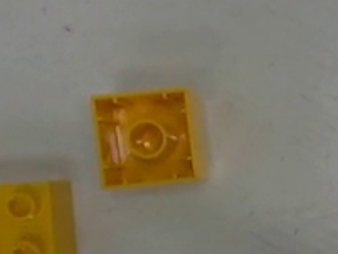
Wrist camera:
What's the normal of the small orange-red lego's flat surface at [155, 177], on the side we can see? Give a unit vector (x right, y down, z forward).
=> x=-0.28, y=-0.08, z=-0.96
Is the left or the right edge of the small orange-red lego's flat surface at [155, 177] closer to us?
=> right
